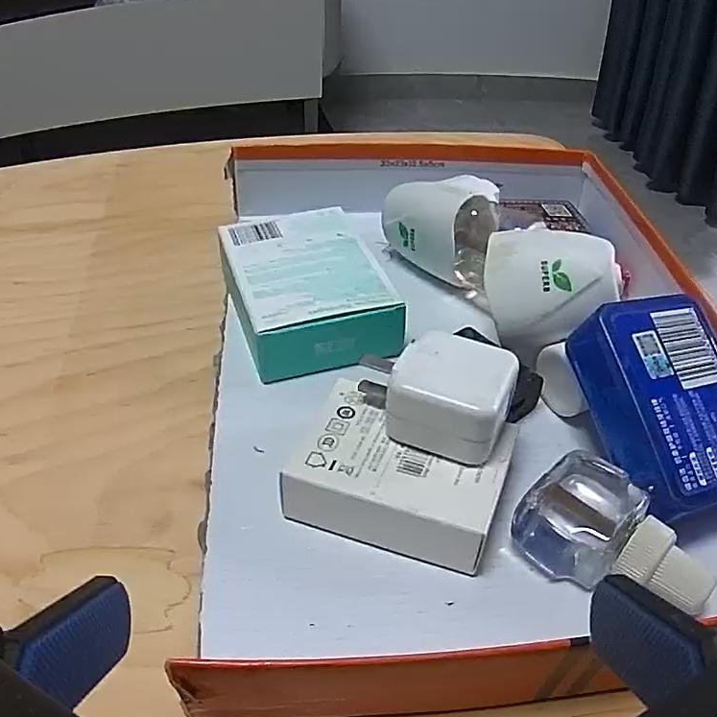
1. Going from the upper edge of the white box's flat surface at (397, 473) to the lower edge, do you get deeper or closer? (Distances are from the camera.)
closer
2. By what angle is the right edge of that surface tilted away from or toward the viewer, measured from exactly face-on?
4 degrees away
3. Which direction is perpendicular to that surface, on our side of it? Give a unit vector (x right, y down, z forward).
x=0.01, y=-0.75, z=-0.66
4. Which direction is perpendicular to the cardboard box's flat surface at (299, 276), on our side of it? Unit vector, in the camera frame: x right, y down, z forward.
x=0.01, y=-0.76, z=-0.65
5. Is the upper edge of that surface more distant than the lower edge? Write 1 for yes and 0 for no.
1
